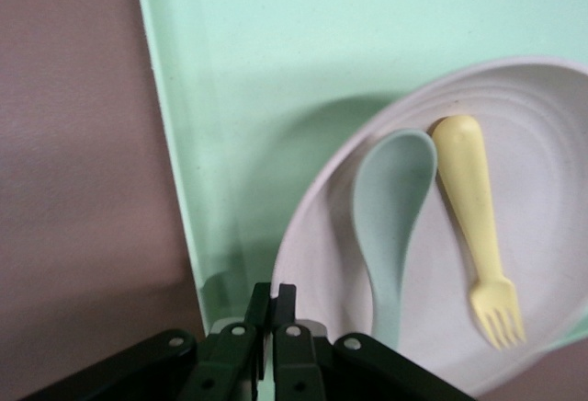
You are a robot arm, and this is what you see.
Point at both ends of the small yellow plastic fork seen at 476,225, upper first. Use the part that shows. 450,116 and 505,348
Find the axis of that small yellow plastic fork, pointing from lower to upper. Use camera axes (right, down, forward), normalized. (-0.38, -0.83, -0.40)
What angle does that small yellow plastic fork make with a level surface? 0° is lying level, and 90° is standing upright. 5°
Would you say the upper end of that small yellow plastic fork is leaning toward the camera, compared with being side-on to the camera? Yep
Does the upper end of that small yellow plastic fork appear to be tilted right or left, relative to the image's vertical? Left
